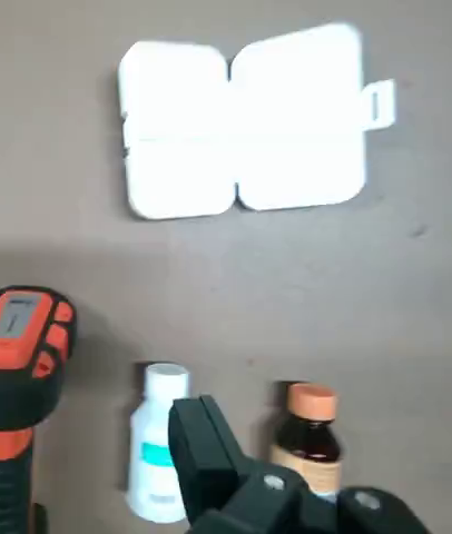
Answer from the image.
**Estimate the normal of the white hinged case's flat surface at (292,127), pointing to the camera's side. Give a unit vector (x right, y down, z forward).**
(-0.01, 0.14, -0.99)

